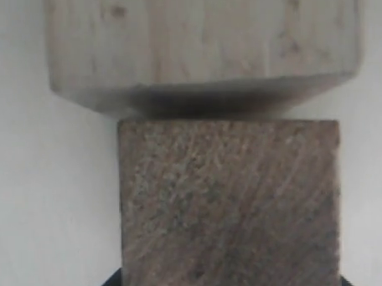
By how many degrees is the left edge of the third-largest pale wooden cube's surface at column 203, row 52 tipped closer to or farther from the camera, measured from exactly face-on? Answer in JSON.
{"direction": "closer", "degrees": 2}
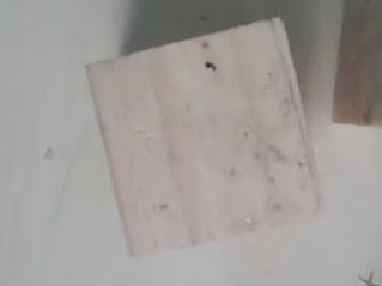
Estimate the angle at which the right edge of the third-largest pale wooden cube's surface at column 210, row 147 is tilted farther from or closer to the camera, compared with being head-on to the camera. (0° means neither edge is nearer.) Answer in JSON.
{"direction": "closer", "degrees": 1}
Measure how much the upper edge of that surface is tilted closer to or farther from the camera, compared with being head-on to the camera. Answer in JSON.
{"direction": "closer", "degrees": 5}
